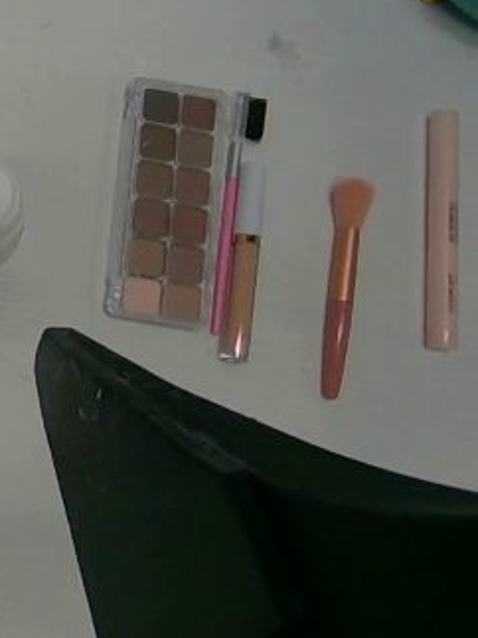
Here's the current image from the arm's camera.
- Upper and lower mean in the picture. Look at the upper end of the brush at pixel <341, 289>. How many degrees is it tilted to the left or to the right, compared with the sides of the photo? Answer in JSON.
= {"direction": "right", "degrees": 6}
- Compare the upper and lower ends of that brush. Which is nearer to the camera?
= Lower.
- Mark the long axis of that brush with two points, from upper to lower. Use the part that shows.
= <352, 180> and <330, 398>
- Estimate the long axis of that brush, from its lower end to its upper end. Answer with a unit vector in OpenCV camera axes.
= (0.13, -0.97, 0.20)
